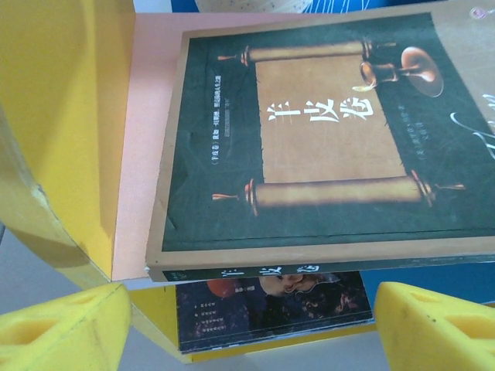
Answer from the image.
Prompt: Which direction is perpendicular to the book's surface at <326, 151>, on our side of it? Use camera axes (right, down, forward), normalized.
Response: [-0.06, -0.54, -0.84]

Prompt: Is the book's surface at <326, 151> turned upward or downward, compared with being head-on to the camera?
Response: Up

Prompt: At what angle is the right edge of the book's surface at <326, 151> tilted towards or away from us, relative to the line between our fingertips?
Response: Towards by 2 degrees

